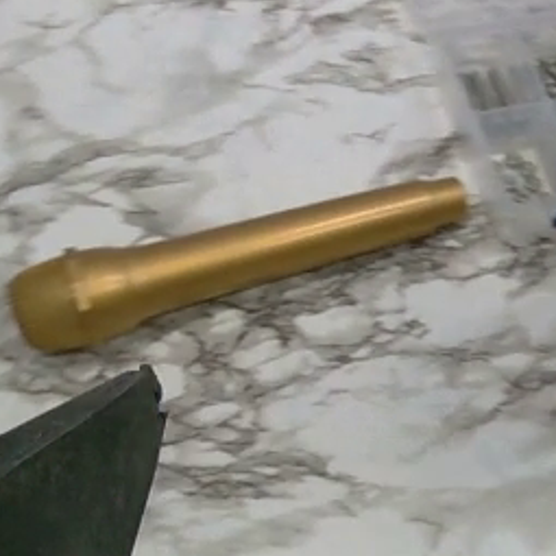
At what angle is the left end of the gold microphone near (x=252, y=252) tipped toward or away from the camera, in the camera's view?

9° toward the camera

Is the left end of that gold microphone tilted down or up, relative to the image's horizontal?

down

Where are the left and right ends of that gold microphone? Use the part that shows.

(x=16, y=317) and (x=466, y=193)

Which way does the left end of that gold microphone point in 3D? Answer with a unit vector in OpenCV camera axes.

x=-0.95, y=0.28, z=-0.17

